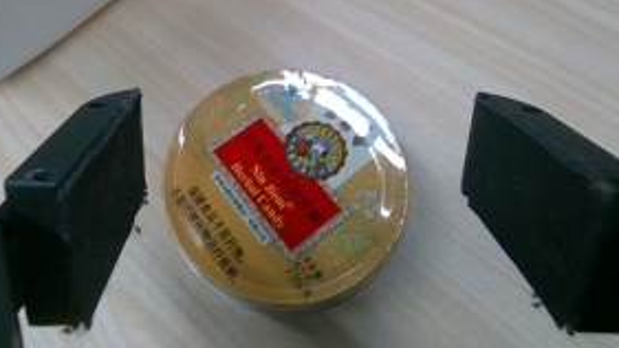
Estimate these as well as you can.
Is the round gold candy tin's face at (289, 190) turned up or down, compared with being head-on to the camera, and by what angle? 19° up
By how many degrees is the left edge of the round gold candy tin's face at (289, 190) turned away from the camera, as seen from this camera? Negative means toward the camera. -1
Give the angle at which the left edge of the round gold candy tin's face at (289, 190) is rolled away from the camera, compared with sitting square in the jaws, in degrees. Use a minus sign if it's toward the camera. 3
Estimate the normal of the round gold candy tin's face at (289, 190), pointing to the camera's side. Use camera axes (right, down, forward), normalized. (0.06, -0.35, -0.93)
